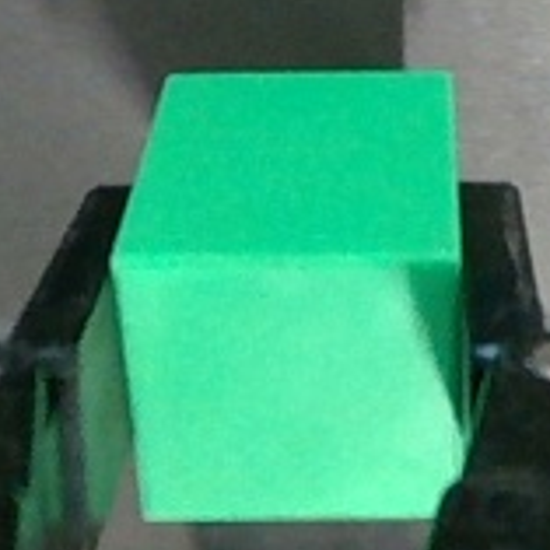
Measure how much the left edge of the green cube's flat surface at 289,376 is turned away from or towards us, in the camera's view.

6° away from us.

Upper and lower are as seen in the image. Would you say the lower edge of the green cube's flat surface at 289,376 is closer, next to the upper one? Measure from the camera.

No.

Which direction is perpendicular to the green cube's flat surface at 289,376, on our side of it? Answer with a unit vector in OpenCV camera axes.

(-0.09, 0.54, -0.83)

